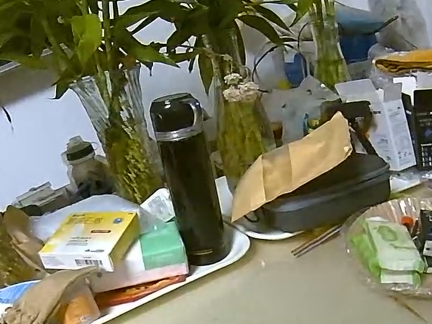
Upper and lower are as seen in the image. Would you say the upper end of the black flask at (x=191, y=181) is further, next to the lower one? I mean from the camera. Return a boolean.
false
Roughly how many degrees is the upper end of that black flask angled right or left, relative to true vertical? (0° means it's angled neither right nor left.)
0 degrees
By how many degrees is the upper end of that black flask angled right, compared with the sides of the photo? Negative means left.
-16
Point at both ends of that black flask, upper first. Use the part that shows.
(x=166, y=95) and (x=215, y=269)
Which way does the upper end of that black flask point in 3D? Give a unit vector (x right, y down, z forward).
x=-0.22, y=-0.93, z=-0.30
